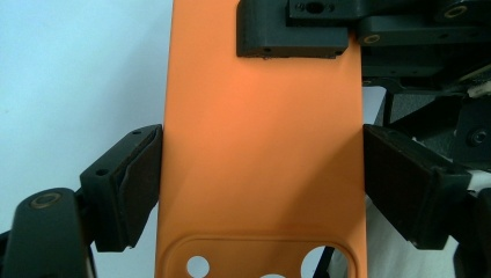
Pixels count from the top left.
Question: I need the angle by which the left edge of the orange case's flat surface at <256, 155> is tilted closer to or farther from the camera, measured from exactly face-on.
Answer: Closer to the camera by 3 degrees.

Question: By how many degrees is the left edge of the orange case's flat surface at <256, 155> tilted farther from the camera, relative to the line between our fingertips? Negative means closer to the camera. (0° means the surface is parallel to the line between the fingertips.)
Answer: 0

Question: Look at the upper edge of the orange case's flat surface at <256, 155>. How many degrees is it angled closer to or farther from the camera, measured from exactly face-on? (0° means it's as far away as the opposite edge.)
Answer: Farther from the camera by 6 degrees.

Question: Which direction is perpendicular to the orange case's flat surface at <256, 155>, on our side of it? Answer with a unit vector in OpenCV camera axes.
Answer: (0.01, -0.18, -0.98)

